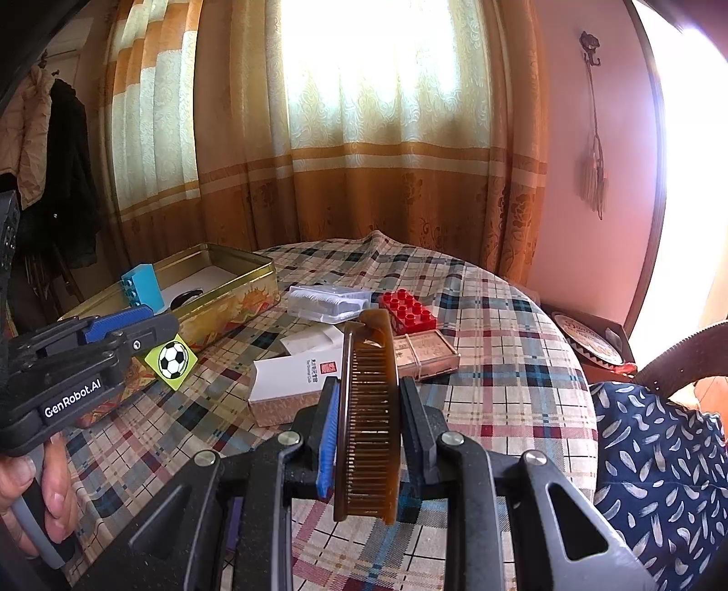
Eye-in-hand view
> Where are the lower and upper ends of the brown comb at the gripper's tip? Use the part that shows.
<367, 524> and <369, 308>
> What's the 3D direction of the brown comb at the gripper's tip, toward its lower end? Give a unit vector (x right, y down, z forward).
[-0.02, 0.66, -0.75]
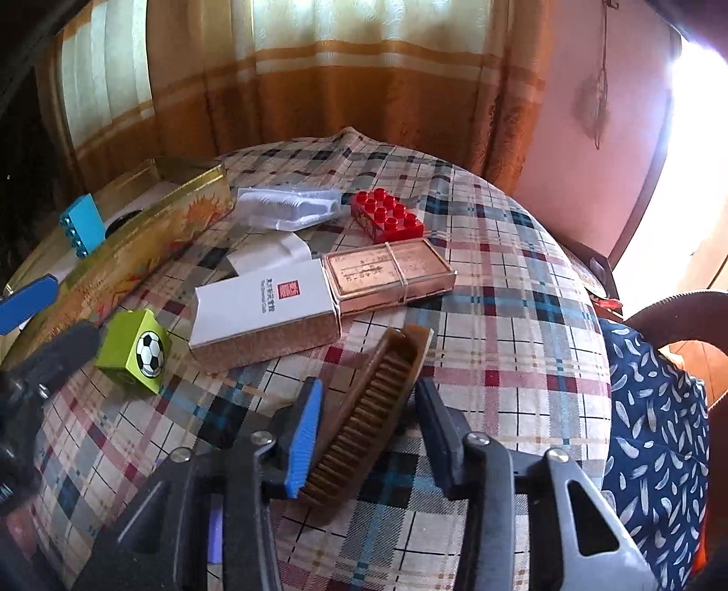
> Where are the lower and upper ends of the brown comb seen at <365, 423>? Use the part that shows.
<309, 520> and <415, 322>
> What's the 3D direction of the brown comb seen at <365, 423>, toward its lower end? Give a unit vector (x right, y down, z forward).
[-0.45, 0.69, -0.57]
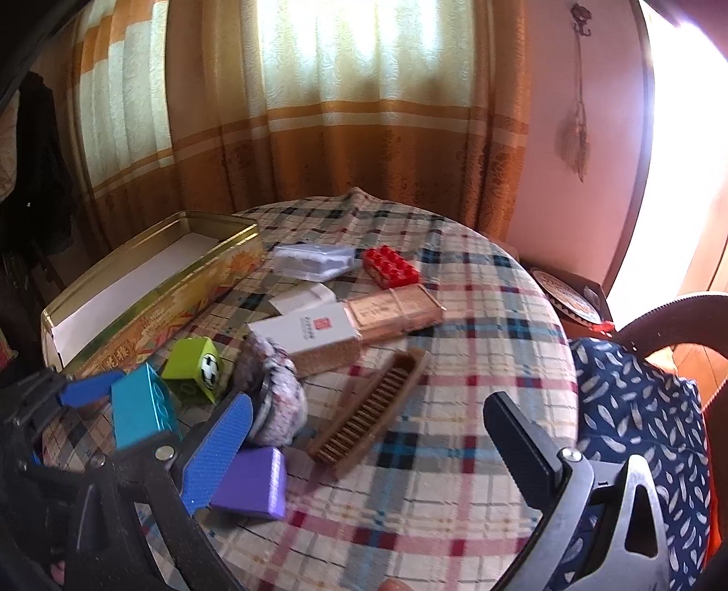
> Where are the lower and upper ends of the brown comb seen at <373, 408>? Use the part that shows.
<323, 467> and <420, 346>
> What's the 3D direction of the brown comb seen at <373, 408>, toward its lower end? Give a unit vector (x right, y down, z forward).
[-0.58, 0.52, -0.63]
